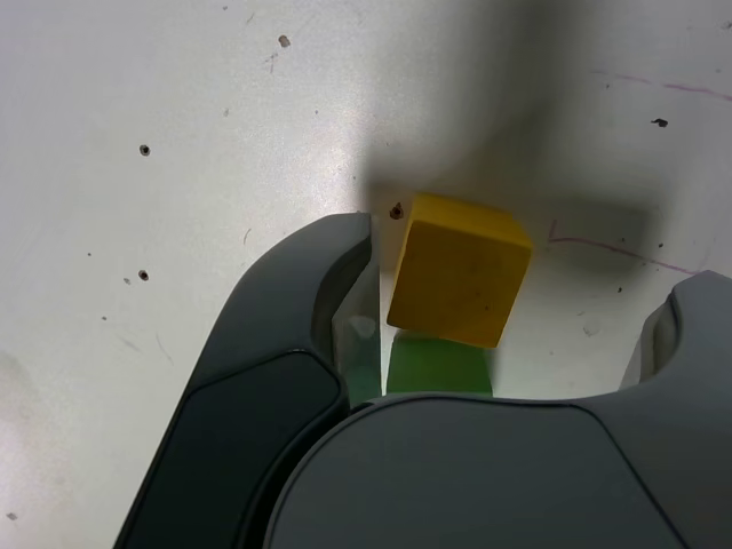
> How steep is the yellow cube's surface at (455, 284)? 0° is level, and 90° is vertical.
1 deg
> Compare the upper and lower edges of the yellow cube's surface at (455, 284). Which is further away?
The lower edge
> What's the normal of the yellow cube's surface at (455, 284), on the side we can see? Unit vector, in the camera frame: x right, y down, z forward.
(-0.14, 0.37, -0.92)
